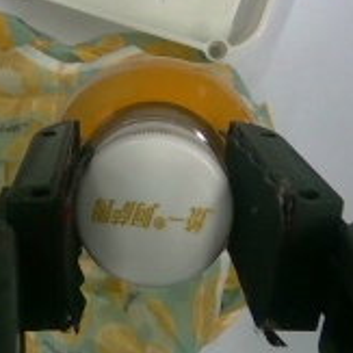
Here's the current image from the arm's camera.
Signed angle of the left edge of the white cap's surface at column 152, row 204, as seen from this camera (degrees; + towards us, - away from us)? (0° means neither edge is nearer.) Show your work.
Normal (right, down, forward): [0.09, 0.27, -0.96]
Result: 2

